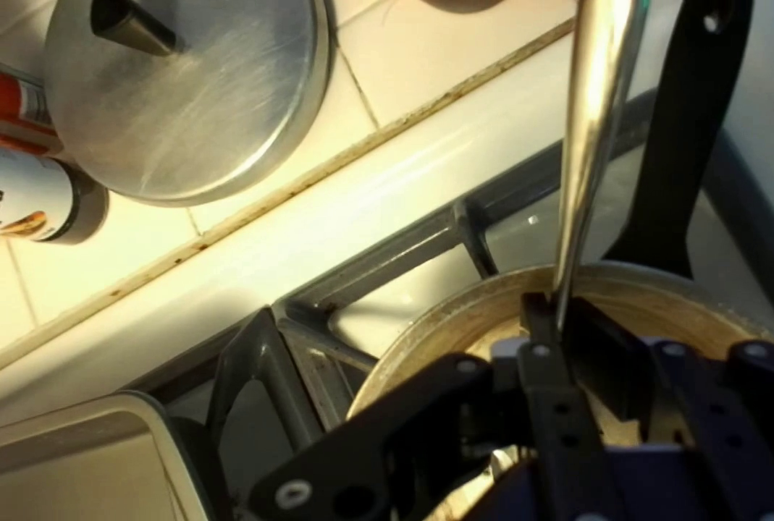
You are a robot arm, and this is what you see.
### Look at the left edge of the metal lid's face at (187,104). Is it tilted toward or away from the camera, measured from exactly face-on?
away

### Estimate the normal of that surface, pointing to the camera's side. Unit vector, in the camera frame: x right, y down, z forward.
[-0.34, -0.03, -0.94]

